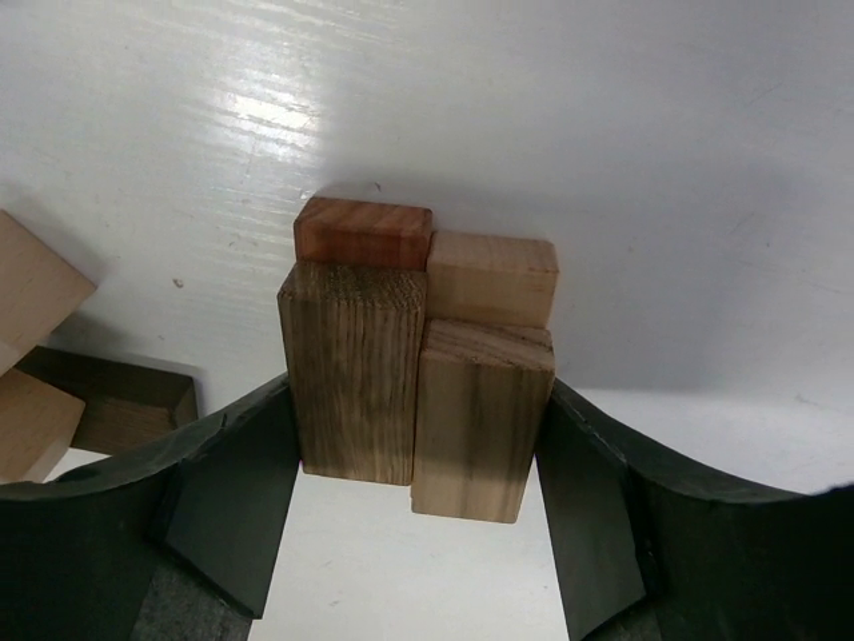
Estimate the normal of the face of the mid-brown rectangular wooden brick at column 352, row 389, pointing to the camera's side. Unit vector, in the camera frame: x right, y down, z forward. x=-0.10, y=0.54, z=-0.83
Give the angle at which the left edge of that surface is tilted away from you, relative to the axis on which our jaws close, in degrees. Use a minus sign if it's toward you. 4
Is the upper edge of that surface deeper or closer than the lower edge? Closer.
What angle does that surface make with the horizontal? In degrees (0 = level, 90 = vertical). 3 degrees.
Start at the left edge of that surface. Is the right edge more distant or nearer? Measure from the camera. Nearer.
